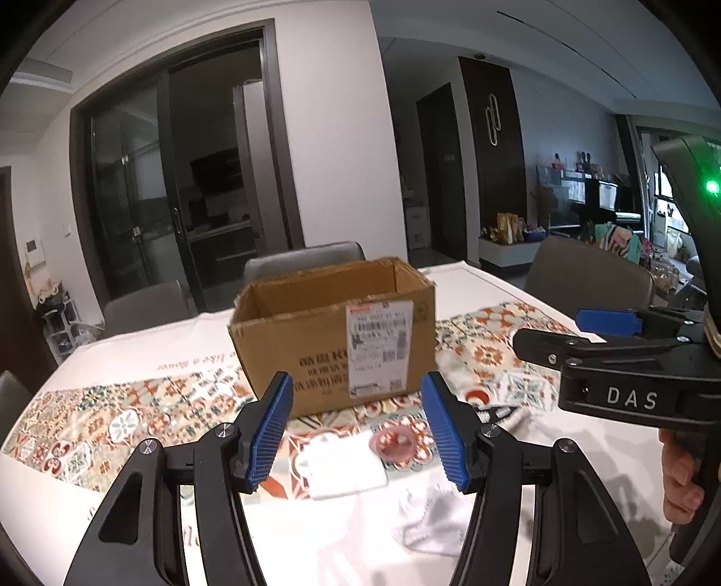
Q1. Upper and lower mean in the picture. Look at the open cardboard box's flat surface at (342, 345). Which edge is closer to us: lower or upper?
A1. Upper.

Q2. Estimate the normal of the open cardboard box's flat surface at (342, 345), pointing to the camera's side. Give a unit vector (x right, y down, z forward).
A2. x=0.20, y=0.36, z=-0.91

